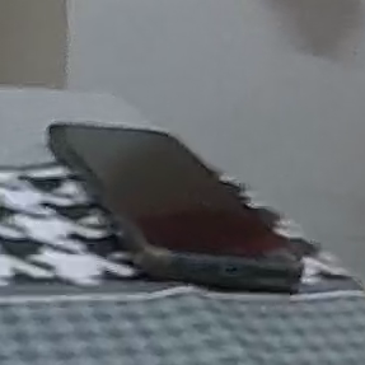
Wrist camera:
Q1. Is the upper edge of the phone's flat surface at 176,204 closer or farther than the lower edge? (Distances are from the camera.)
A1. Farther

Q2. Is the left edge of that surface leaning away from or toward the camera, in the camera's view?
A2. Toward

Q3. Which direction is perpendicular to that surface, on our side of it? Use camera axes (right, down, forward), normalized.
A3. x=0.17, y=-0.93, z=-0.32

